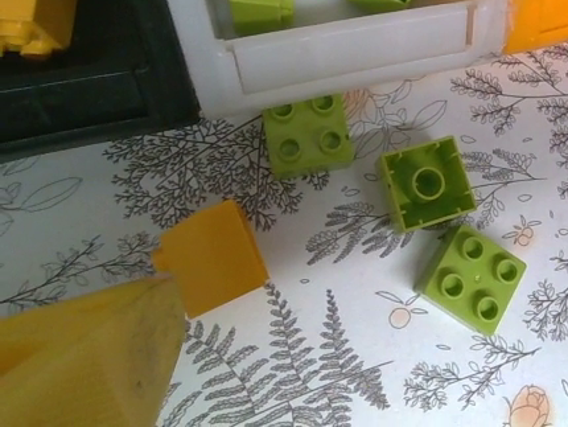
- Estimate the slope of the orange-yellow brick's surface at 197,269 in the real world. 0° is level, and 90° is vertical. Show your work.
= Normal (right, down, forward): [-0.66, 0.21, -0.72]
Up: [-0.02, -0.09, -1.00]
Result: 44°
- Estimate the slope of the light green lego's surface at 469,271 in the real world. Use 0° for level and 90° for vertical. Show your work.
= Normal (right, down, forward): [-0.06, -0.08, -0.99]
Up: [-0.02, -0.09, -1.00]
Result: 2°
